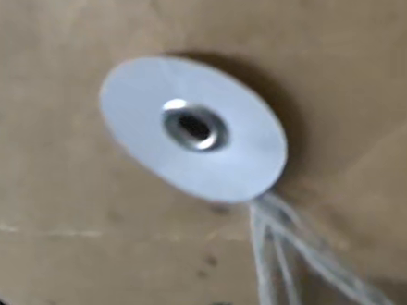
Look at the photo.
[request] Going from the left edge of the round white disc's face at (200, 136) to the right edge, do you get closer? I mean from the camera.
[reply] Yep.
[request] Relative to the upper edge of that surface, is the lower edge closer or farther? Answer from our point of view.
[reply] Farther.
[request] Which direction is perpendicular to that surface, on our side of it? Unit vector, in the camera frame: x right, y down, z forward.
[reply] (-0.34, 0.67, -0.66)
